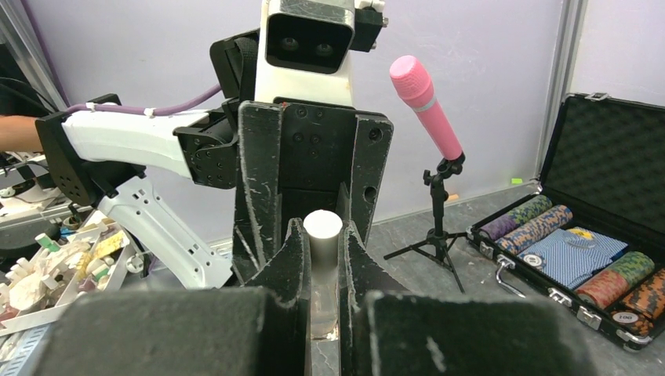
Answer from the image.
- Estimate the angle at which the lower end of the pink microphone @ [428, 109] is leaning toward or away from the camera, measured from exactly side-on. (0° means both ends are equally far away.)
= 49 degrees away.
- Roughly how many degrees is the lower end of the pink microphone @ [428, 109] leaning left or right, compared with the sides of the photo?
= 30 degrees right.
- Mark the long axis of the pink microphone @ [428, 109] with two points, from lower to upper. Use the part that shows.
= [457, 158] and [398, 58]
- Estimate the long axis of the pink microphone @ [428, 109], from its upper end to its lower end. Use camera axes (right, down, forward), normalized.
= x=0.55, y=0.42, z=0.72
